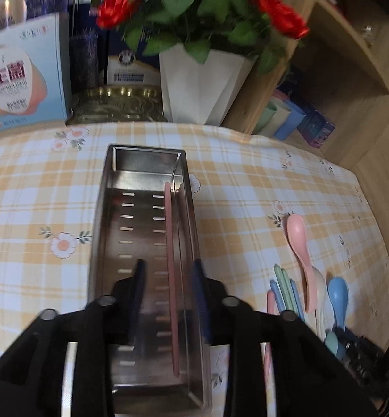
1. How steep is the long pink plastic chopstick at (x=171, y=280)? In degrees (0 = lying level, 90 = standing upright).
1°
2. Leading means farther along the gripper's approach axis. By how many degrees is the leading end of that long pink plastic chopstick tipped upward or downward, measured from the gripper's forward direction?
upward by 45°
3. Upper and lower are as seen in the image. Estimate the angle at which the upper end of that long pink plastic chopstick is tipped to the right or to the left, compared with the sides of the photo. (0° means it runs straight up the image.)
to the left by 3°
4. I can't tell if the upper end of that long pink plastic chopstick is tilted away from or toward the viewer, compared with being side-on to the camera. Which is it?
away from the viewer
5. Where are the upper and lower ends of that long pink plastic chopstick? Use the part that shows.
(x=166, y=182) and (x=176, y=377)
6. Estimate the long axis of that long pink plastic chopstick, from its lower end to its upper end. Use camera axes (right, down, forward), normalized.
x=-0.11, y=-0.85, z=0.51
